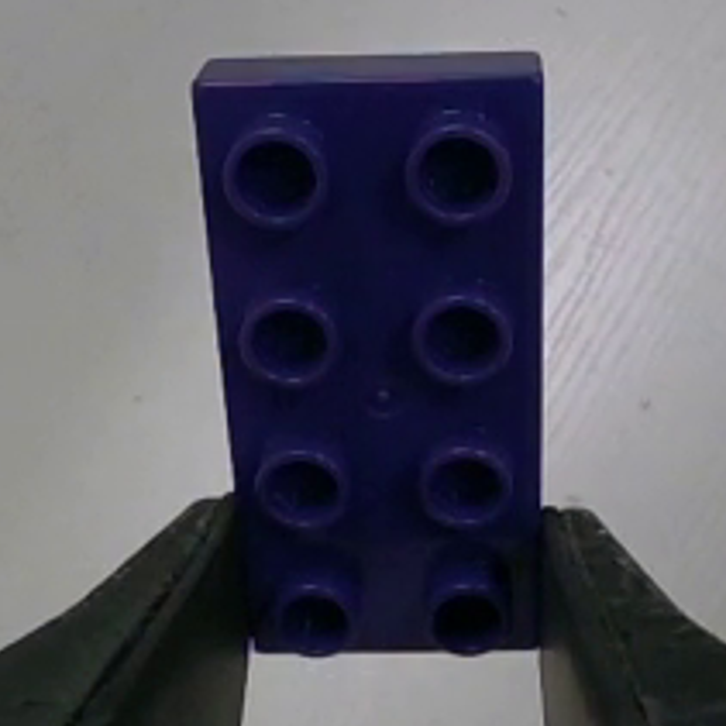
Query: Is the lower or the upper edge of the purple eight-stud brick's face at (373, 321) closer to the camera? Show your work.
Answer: Normal (right, down, forward): (-0.01, 0.41, -0.91)
Result: upper
